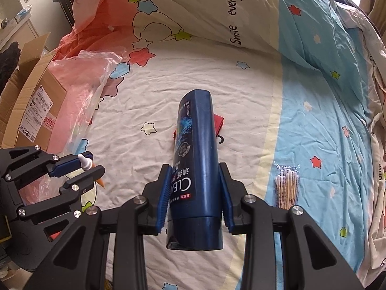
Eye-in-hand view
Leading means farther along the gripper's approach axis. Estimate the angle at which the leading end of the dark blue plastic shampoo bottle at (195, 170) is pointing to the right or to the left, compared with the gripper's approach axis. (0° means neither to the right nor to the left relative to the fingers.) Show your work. Ends: upper (195, 89); lower (194, 250)
Axis, lower to upper (right, down, forward): x=0.01, y=-0.82, z=0.58
Fingers: x=0.00, y=-0.36, z=0.93
Result: Right by 1 deg.
